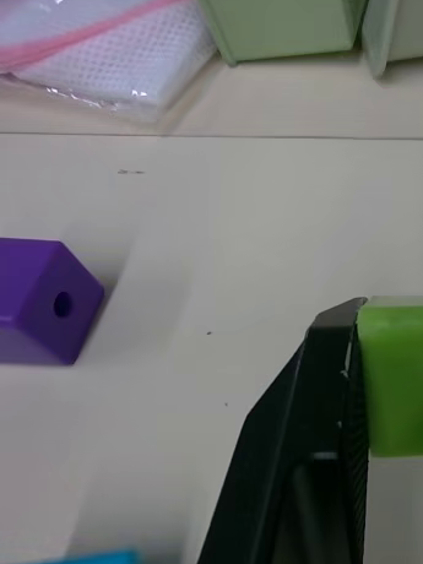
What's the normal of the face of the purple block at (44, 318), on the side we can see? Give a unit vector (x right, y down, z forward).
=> (0.88, 0.08, -0.47)
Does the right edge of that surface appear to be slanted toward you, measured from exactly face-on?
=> No.
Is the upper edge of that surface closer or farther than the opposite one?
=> Closer.
